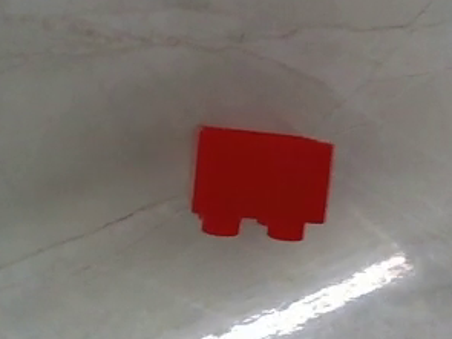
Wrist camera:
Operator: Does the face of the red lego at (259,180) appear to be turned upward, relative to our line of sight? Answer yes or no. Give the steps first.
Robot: Normal (right, down, forward): (0.02, 0.17, -0.98)
Result: No
